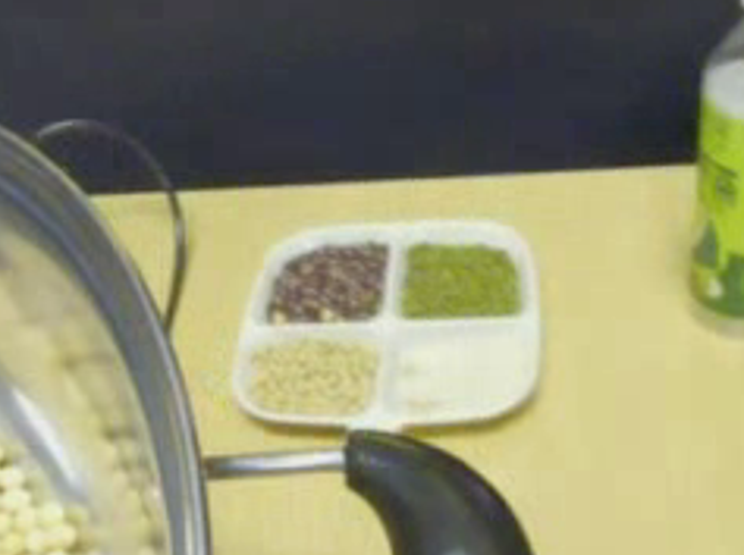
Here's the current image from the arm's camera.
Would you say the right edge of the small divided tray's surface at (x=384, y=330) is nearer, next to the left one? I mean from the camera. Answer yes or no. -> Yes.
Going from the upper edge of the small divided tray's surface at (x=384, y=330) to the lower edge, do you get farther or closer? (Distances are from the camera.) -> Closer.
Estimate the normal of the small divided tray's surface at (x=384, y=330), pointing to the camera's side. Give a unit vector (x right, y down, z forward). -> [-0.13, -0.73, -0.67]
